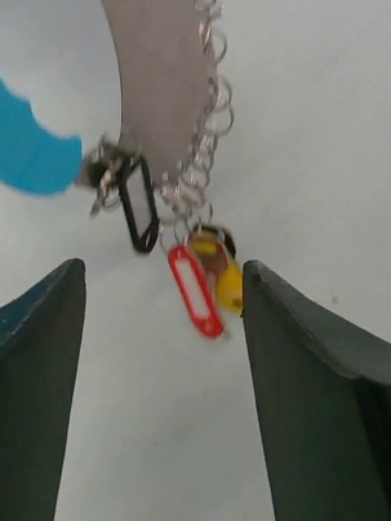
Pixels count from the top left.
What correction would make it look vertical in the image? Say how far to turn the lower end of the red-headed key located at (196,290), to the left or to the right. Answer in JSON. {"turn": "left", "degrees": 19}
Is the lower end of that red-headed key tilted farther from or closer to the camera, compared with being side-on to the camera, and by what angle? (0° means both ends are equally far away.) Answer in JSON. {"direction": "farther", "degrees": 22}
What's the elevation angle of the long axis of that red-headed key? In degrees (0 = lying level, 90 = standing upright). 37 degrees
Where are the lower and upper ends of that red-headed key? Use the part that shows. (212,338) and (181,244)
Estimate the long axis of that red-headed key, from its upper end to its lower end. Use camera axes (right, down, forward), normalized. (0.30, 0.90, 0.31)
